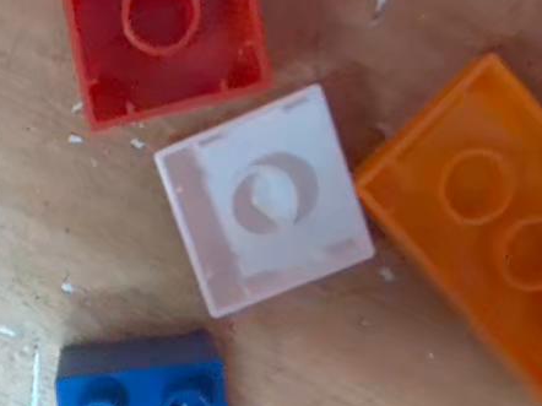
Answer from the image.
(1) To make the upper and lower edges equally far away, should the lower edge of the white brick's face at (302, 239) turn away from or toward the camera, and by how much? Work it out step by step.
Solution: Normal (right, down, forward): [0.05, 0.07, -1.00]
Result: turn it 7° toward the camera
